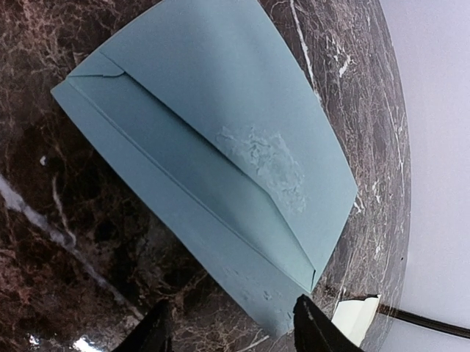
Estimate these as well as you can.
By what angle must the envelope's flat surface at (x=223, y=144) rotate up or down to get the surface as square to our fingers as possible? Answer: turn it 17° down
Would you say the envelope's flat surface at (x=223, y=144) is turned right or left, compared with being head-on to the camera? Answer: right
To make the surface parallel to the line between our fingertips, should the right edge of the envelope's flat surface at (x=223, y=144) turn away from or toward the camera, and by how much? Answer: turn it 40° toward the camera
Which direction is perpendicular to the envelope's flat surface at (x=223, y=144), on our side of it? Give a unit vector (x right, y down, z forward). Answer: [0.64, 0.08, -0.76]
